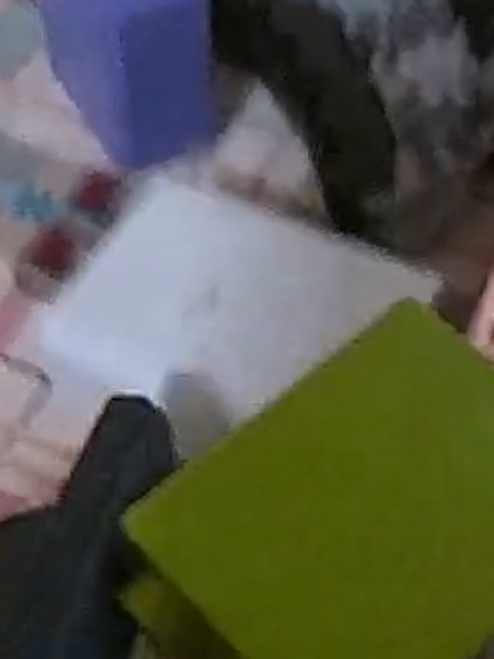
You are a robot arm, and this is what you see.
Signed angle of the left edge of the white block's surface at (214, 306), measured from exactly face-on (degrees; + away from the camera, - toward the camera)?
6

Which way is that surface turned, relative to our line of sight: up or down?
Up.

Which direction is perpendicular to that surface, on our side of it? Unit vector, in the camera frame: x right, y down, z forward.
[-0.06, -0.58, -0.81]

